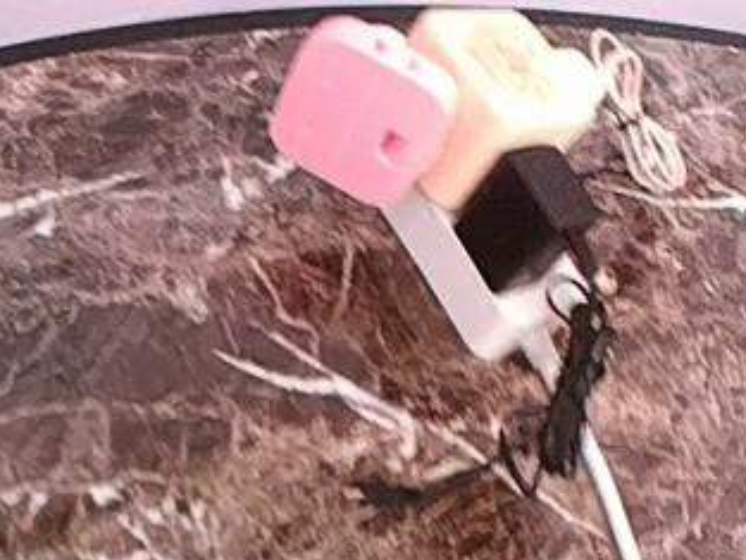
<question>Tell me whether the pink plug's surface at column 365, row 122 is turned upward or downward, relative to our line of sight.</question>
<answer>Downward.</answer>
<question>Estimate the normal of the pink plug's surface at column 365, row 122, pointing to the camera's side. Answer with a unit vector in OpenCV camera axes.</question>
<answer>(-0.33, 0.67, -0.66)</answer>
